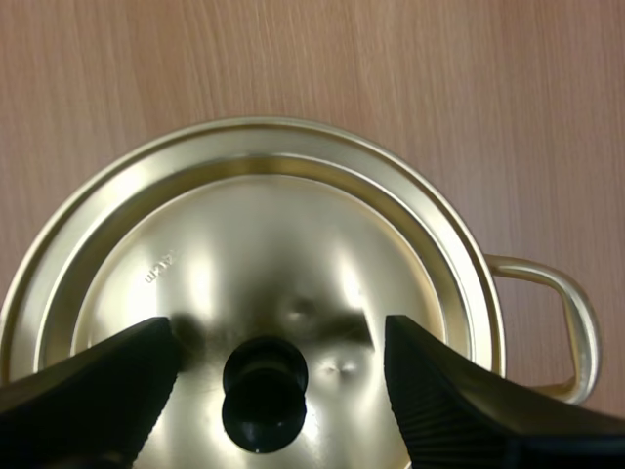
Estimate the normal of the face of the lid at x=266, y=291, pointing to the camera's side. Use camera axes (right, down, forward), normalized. [0.11, -0.04, -0.99]
